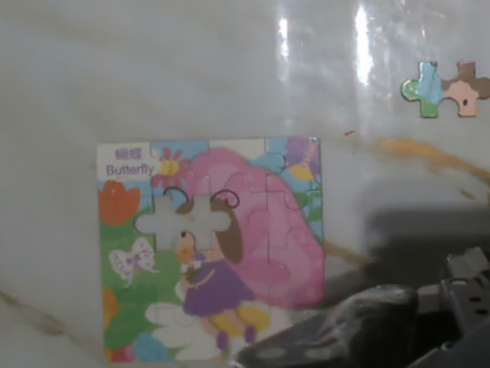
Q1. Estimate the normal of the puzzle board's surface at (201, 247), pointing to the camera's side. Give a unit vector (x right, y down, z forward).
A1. x=-0.21, y=0.10, z=-0.97

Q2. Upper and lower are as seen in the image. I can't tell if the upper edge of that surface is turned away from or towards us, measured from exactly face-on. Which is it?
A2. towards us

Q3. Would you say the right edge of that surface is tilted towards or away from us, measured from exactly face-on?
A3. towards us

